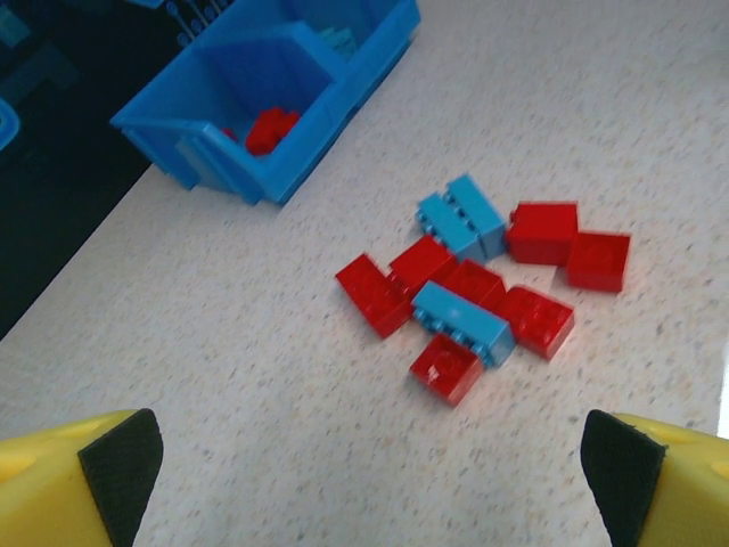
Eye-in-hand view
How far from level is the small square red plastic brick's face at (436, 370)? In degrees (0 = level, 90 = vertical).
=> 7 deg
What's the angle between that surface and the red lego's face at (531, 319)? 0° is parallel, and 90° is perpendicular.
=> 6 deg
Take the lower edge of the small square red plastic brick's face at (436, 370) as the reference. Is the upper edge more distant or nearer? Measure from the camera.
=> More distant
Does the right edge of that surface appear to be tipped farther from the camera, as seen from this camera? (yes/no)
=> No
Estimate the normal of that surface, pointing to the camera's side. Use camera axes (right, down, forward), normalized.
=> [-0.28, -0.60, -0.75]
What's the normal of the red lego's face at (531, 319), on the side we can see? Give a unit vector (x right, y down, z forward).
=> [-0.39, -0.57, -0.73]
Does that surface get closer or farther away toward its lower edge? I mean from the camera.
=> Closer
